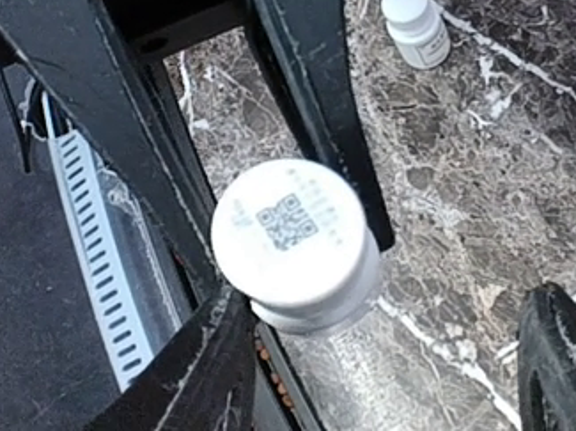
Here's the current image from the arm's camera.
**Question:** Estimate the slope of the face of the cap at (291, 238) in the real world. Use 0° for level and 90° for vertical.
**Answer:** 18 degrees.

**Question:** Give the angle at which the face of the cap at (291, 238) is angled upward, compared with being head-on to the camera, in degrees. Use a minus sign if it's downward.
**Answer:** 14

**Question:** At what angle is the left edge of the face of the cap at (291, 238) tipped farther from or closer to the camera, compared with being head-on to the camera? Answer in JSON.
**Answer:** {"direction": "farther", "degrees": 6}

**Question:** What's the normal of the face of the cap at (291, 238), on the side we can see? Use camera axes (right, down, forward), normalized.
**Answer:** [-0.11, -0.27, -0.96]

